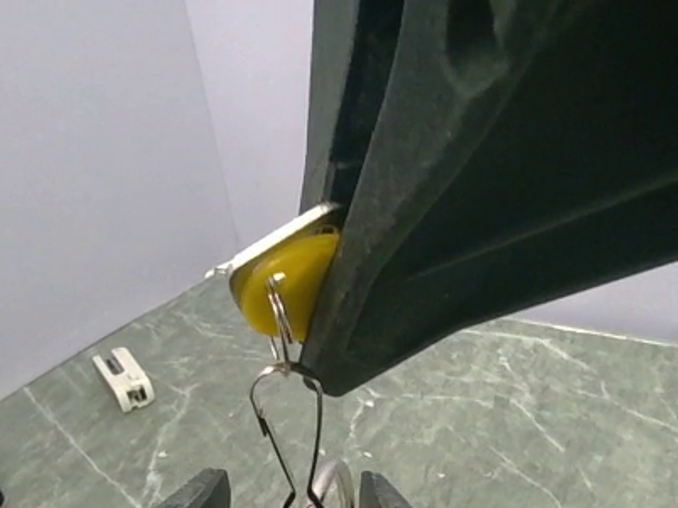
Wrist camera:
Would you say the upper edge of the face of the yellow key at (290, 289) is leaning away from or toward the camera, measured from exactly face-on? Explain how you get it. Normal (right, down, forward): (0.39, 0.64, -0.66)
Result: toward the camera
